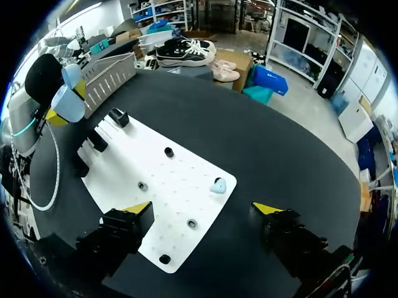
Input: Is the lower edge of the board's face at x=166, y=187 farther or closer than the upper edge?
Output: closer
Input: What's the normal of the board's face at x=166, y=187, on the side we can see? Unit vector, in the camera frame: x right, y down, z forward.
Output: x=-0.04, y=-0.49, z=-0.87
